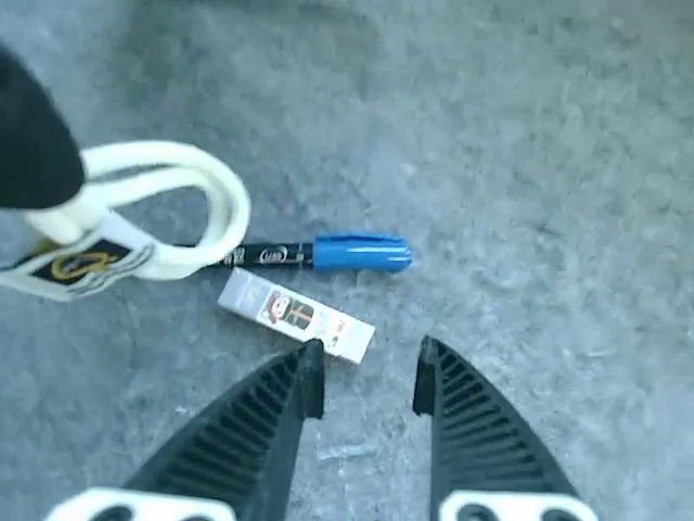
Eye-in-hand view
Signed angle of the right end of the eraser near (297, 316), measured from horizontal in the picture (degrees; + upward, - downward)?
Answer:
-22
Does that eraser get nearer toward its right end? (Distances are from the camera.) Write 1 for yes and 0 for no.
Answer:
1
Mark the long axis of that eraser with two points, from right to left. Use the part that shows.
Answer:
(368, 345) and (224, 286)
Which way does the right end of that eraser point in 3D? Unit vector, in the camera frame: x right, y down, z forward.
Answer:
(0.92, 0.37, -0.09)
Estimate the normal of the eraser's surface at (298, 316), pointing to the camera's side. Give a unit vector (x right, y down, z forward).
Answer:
(0.00, -0.24, -0.97)
